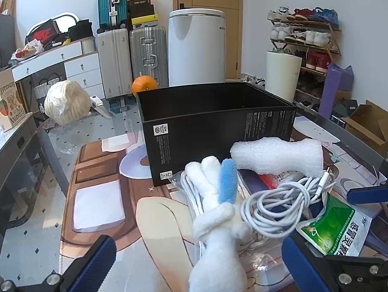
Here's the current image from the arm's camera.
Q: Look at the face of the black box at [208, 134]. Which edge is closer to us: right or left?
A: left
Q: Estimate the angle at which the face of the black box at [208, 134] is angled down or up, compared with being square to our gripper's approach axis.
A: down by 24°
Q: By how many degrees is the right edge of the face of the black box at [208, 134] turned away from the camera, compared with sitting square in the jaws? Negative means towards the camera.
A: 19
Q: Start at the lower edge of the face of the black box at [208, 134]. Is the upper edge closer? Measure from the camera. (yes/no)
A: yes
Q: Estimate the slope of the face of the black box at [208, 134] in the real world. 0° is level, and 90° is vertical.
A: 90°
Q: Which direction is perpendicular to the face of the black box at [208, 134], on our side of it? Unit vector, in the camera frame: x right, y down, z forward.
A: (0.31, 0.47, -0.82)
